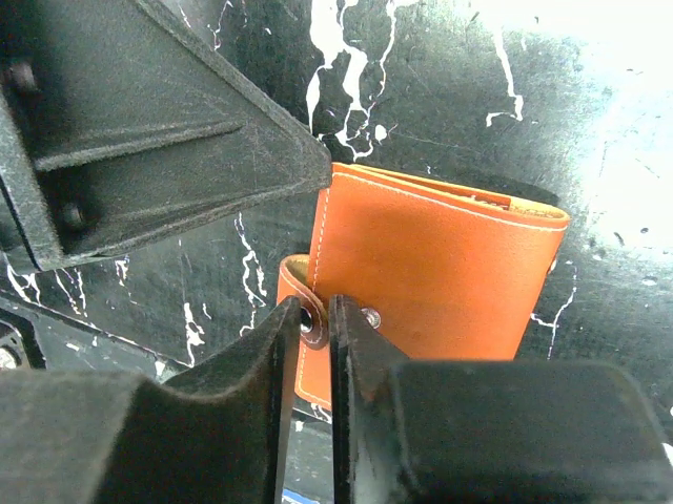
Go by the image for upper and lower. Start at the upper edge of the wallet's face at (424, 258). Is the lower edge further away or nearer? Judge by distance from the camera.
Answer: Further away.
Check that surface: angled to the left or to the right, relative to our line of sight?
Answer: Left.
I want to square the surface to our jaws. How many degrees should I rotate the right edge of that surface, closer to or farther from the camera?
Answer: Turn it farther from the camera by 24°.
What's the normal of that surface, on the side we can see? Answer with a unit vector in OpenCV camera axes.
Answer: [-0.39, 0.36, -0.85]
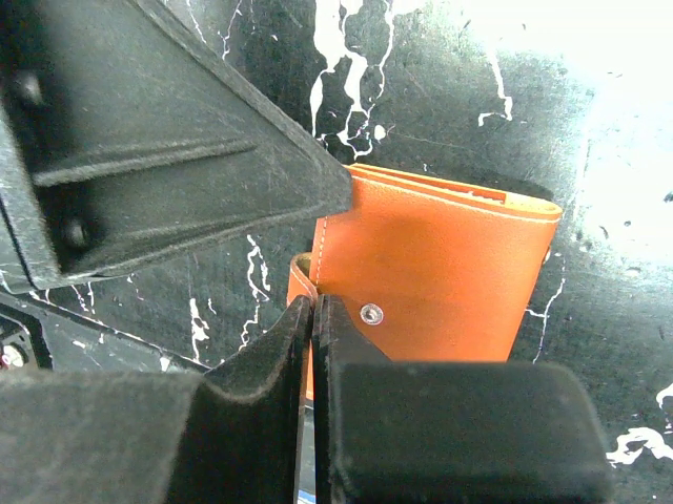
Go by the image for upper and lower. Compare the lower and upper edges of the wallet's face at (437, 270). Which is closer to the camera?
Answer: Upper.
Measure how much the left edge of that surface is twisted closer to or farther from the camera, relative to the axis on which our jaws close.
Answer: Farther by 15°.
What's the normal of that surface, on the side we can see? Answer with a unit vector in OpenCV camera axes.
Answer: [-0.23, 0.36, -0.91]
